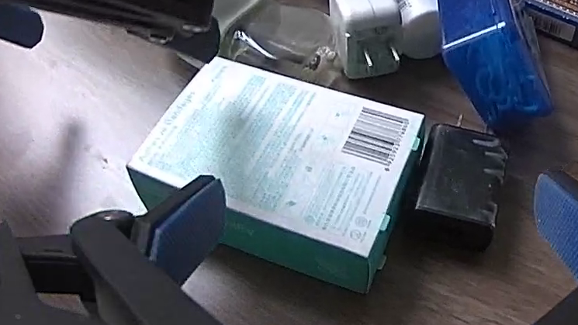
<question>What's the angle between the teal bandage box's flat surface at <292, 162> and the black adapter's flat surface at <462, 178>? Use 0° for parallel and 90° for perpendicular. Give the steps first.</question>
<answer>Normal (right, down, forward): [-0.10, -0.58, -0.81]
Other normal: [-0.07, -0.58, -0.81]
Result: 2°.</answer>
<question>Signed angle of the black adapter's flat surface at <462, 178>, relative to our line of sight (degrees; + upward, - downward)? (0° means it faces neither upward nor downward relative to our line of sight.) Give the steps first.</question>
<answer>Normal (right, down, forward): [-0.07, -0.58, -0.81]
Result: 34</answer>
